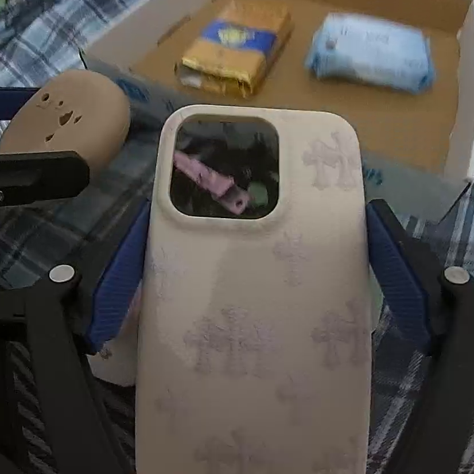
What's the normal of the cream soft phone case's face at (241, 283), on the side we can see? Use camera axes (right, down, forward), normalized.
x=-0.06, y=-0.23, z=-0.97
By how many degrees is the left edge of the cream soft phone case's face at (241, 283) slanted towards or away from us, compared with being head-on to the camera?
Away from us by 3 deg
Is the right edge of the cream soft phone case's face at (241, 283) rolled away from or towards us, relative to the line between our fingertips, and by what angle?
Towards us by 1 deg
